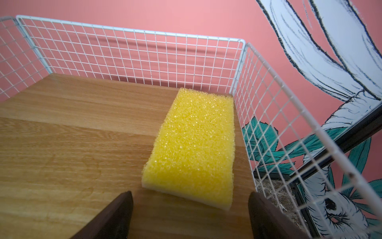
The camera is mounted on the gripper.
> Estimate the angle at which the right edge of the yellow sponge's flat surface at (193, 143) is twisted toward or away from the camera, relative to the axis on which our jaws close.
Away by 3°.
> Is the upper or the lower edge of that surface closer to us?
Lower.
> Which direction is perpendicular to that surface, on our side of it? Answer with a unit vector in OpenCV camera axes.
[0.06, -0.72, -0.69]
